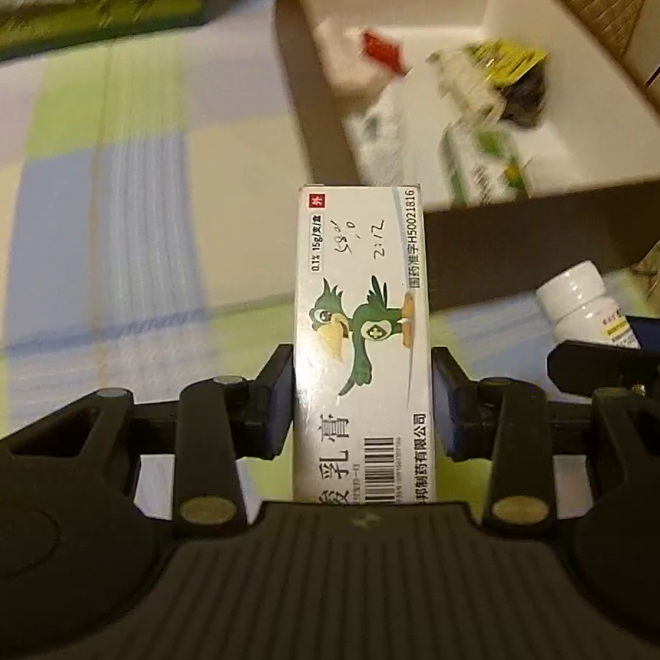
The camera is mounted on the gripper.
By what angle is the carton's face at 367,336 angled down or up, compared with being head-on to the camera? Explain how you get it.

Normal (right, down, forward): [-0.02, -0.23, -0.97]
Result: 12° up

